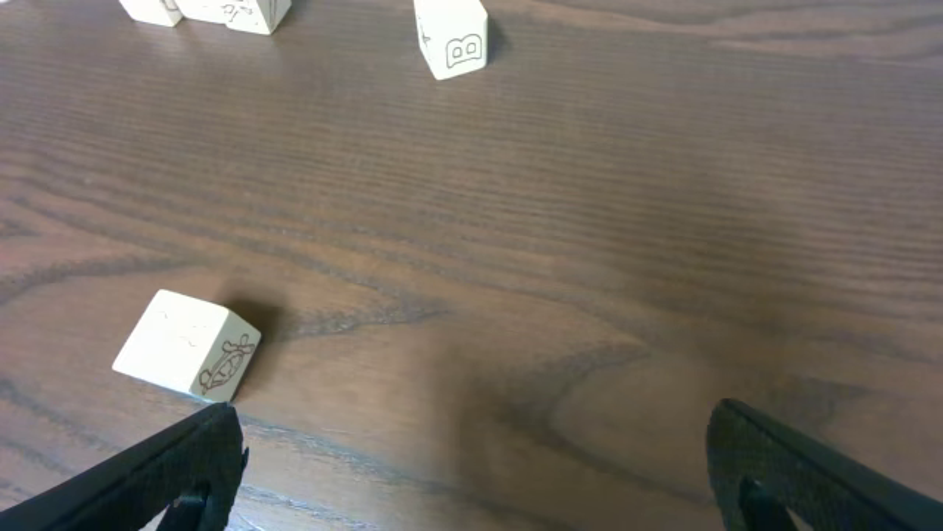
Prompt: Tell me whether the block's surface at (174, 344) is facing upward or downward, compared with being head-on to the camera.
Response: up

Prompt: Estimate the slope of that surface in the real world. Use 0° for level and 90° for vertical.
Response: 1°

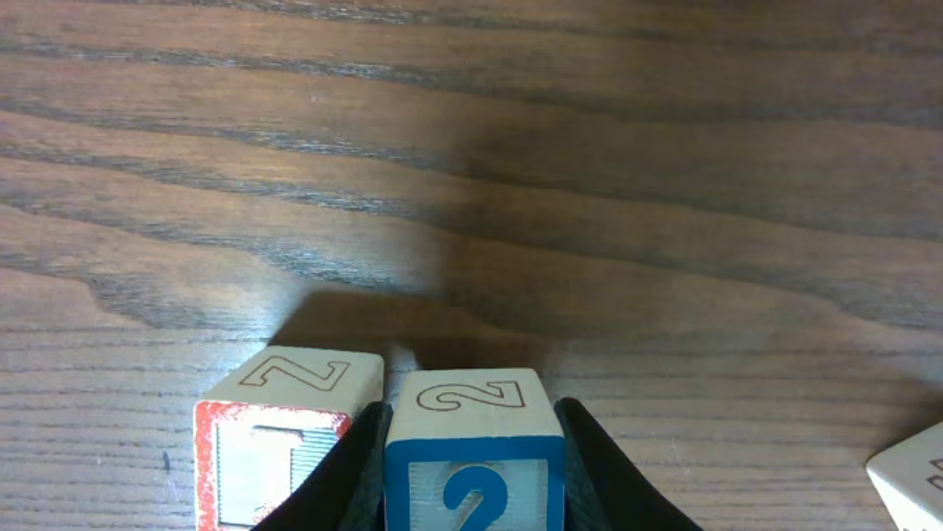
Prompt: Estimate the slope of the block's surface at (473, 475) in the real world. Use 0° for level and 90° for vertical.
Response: 6°

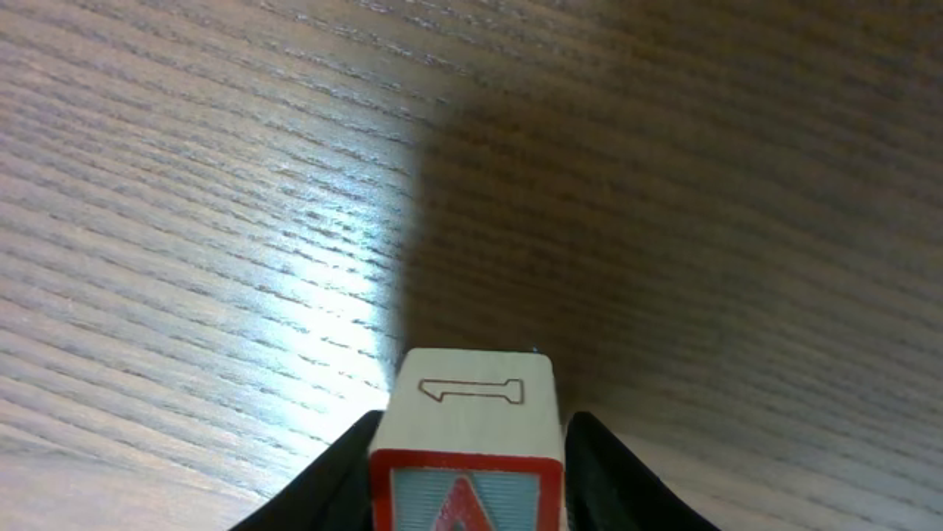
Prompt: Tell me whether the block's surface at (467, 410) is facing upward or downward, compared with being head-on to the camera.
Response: up

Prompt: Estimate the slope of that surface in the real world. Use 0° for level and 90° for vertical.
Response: 88°

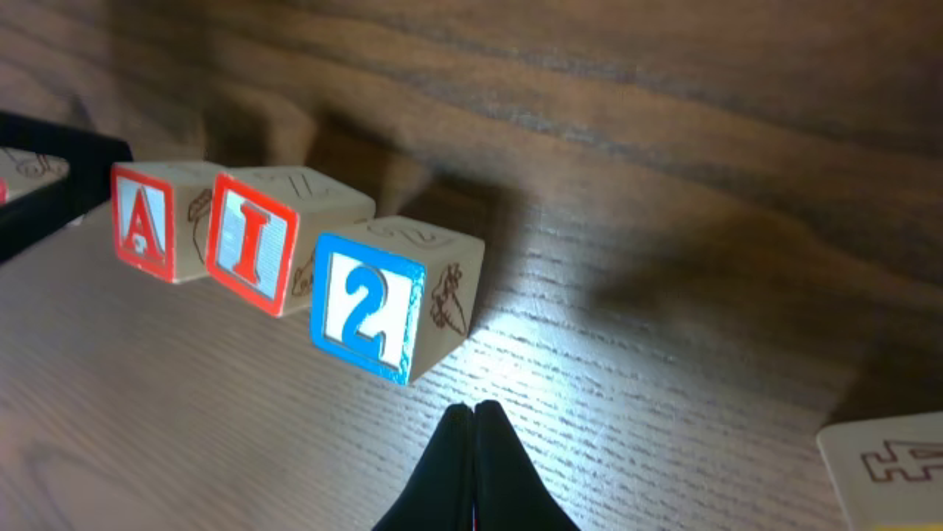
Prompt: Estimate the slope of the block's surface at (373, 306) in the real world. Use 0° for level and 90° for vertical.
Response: 1°

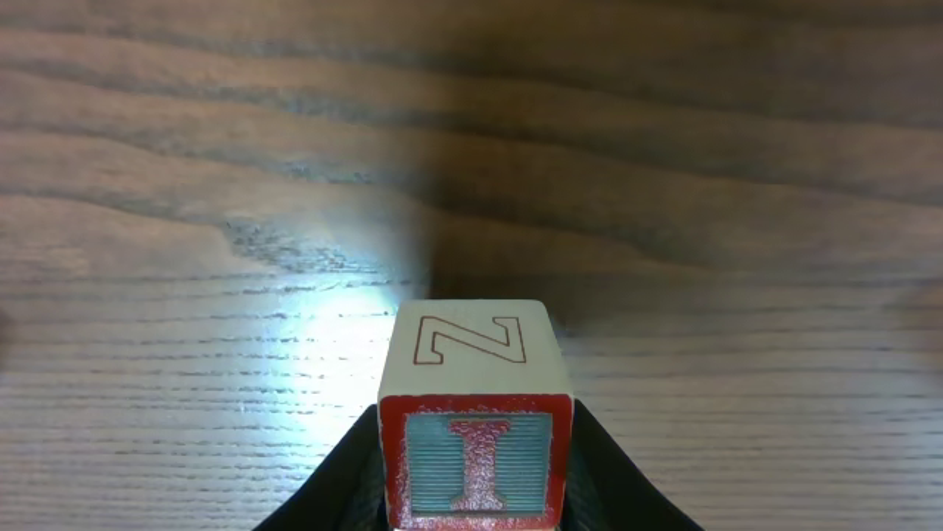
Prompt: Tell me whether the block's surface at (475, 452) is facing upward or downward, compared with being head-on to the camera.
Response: down

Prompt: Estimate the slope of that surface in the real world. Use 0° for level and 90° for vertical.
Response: 4°

